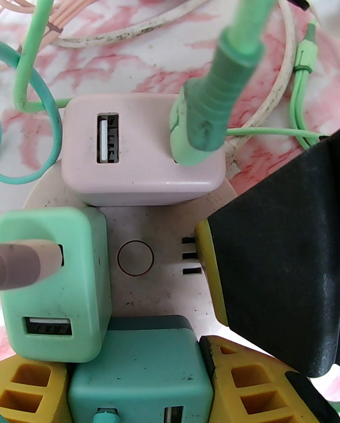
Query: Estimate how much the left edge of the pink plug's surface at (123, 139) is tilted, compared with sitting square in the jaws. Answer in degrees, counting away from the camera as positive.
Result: 2
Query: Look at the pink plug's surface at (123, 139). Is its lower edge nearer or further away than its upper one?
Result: Nearer
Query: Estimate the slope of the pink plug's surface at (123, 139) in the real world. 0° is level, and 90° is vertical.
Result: 15 degrees
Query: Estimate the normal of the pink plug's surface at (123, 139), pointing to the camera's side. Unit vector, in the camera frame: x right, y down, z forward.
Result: (0.12, -0.17, -0.98)
